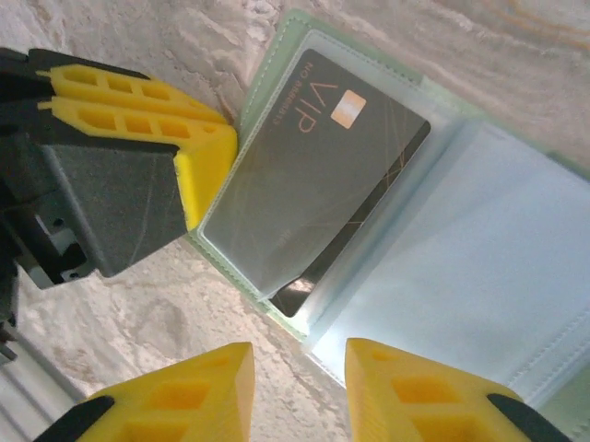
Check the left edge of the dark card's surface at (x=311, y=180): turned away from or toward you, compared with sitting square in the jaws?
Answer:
away
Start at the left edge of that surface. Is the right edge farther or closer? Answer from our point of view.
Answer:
closer
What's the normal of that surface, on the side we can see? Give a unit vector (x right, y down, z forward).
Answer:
x=-0.41, y=0.06, z=-0.91
